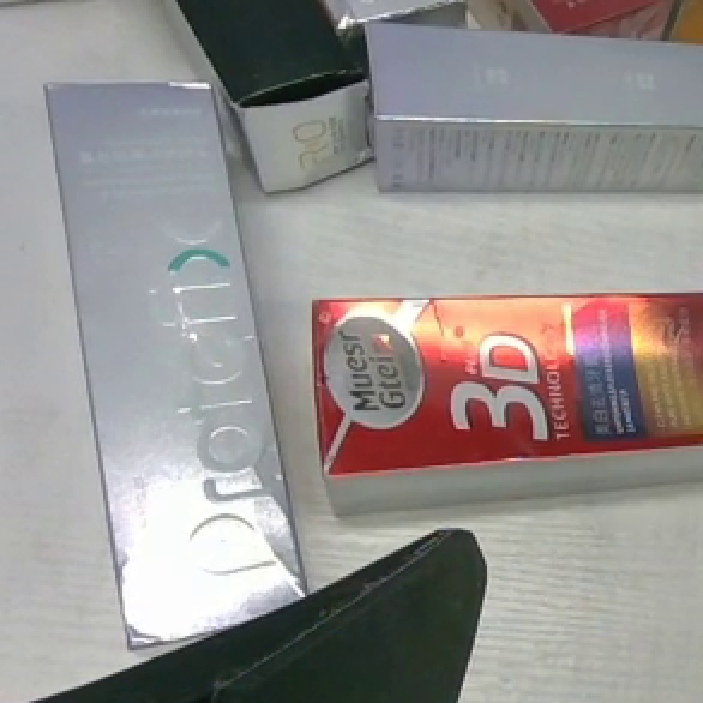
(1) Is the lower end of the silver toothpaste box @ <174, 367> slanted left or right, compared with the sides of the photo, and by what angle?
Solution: right by 11 degrees
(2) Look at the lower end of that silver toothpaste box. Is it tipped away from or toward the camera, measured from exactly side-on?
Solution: toward
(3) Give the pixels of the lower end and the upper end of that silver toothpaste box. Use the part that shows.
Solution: <225, 631> and <119, 80>
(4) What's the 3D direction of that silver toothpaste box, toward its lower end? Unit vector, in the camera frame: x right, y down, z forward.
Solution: [0.18, 0.90, -0.40]
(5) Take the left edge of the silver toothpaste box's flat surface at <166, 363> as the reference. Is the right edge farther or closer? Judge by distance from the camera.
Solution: closer
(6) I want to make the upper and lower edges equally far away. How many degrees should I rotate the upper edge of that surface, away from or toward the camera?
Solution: turn it toward the camera by 23 degrees
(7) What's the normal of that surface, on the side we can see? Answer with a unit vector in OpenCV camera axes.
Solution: [-0.08, -0.39, -0.92]
